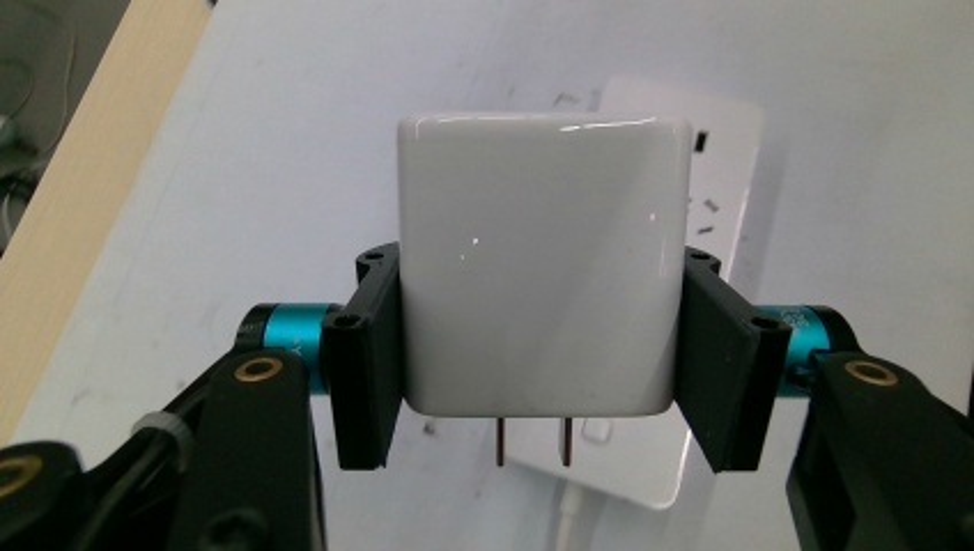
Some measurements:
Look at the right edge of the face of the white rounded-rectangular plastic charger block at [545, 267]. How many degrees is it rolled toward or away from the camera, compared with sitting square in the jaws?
toward by 1 degree
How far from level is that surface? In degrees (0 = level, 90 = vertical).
21 degrees
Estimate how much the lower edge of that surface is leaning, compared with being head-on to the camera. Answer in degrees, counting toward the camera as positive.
-7
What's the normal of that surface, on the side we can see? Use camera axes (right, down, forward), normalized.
(-0.03, 0.14, -0.99)
